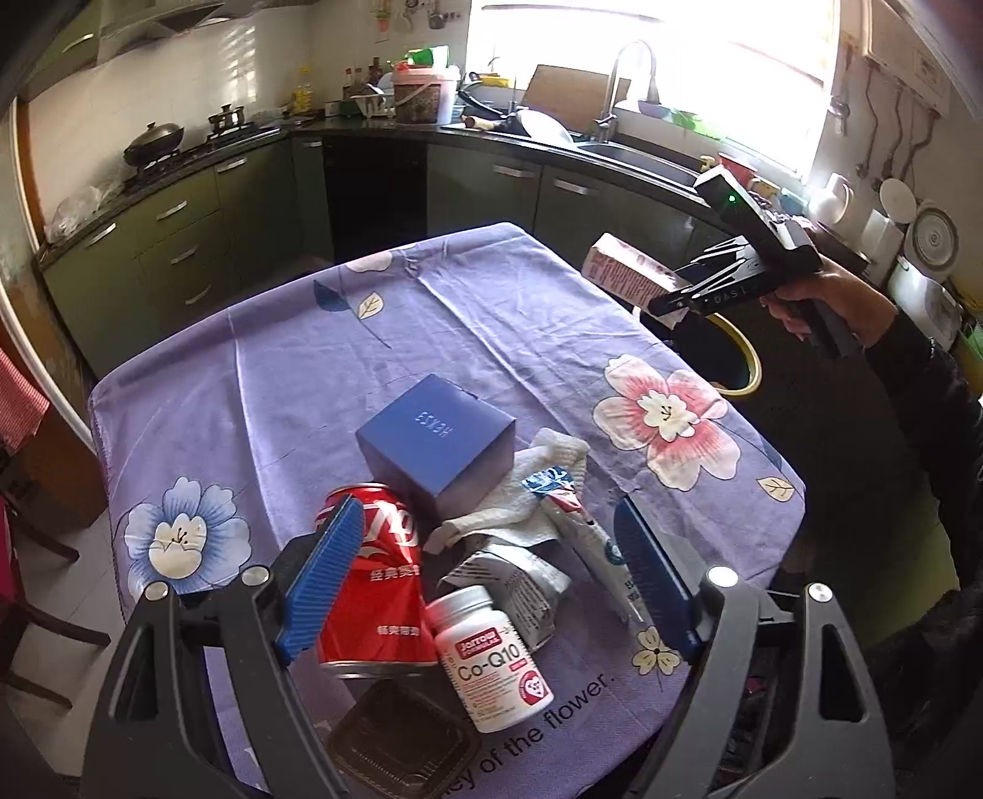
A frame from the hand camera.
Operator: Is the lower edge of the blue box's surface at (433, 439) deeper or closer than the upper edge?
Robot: closer
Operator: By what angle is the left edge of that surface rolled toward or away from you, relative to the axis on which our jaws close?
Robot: away from me by 3°
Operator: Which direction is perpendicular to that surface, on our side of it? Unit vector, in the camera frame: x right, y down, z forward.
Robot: (-0.04, -0.70, -0.71)
